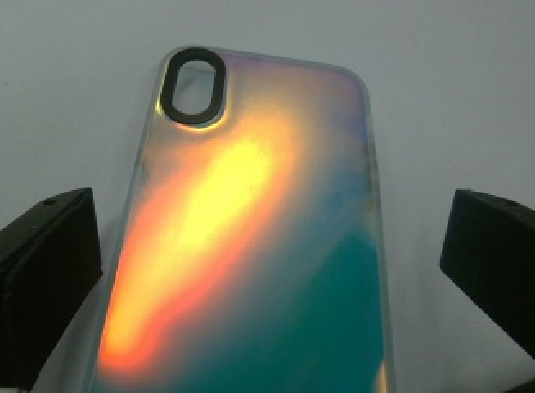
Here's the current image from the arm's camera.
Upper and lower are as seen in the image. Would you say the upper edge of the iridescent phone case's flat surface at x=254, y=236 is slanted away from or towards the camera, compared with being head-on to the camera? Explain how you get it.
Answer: Normal (right, down, forward): [0.20, -0.39, -0.90]
Result: Away.
